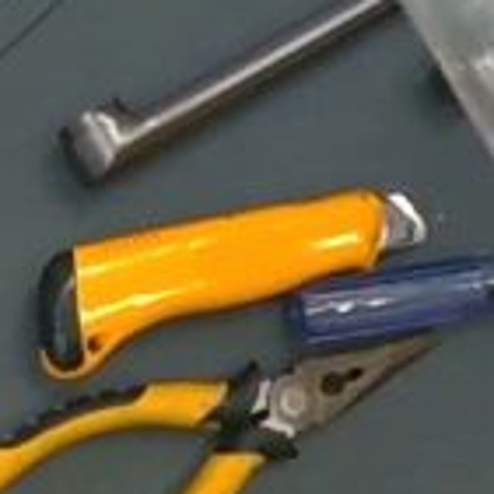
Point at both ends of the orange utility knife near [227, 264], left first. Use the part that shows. [28, 317] and [421, 212]
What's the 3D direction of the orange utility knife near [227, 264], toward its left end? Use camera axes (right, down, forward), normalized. [-0.90, 0.24, -0.37]
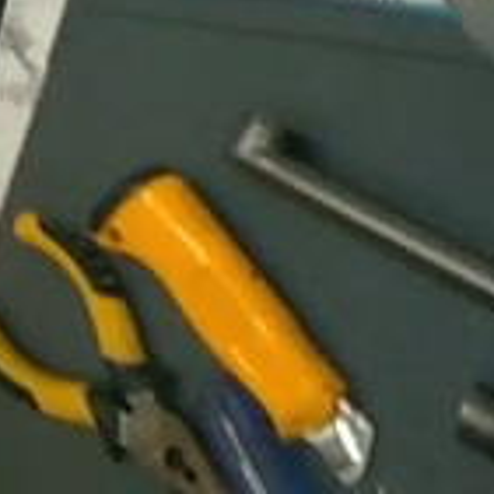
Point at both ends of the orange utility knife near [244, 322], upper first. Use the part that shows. [128, 180] and [366, 473]
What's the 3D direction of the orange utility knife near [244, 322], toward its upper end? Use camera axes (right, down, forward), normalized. [-0.63, -0.69, 0.36]
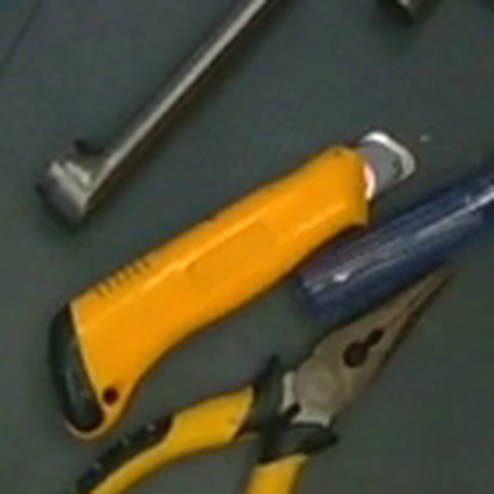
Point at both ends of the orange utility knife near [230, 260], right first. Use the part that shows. [404, 146] and [44, 381]
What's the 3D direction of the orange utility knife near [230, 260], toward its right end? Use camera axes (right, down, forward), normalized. [0.84, -0.51, 0.17]
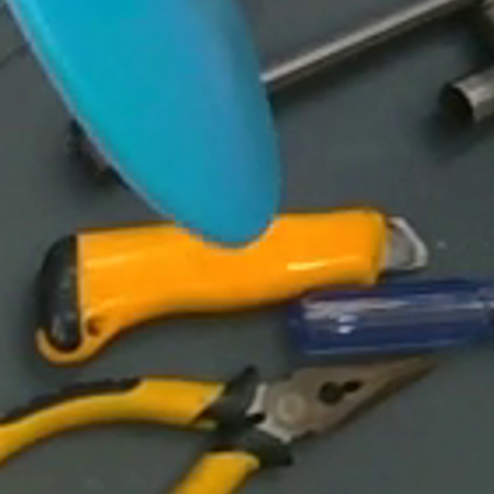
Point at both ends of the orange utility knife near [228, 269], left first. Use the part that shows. [30, 303] and [423, 236]
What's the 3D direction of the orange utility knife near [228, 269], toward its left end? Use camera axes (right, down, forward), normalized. [-0.89, 0.14, -0.43]
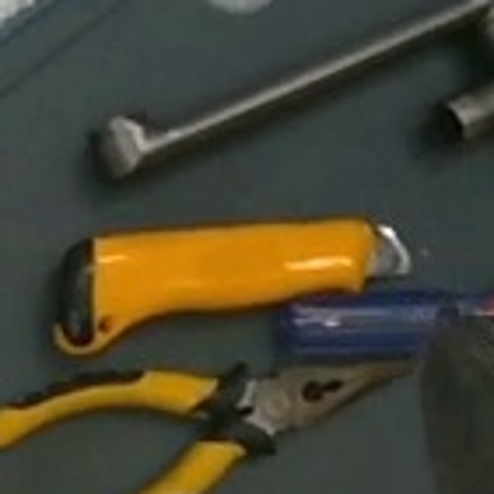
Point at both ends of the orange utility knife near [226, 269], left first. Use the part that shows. [49, 292] and [406, 246]
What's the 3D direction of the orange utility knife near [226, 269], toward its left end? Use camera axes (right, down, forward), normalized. [-0.90, 0.11, -0.42]
